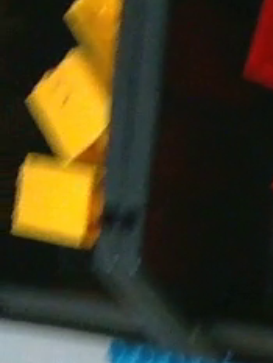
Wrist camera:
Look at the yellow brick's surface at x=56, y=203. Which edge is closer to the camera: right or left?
the right edge

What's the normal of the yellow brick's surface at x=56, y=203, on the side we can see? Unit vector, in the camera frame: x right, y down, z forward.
[-0.64, -0.14, -0.76]

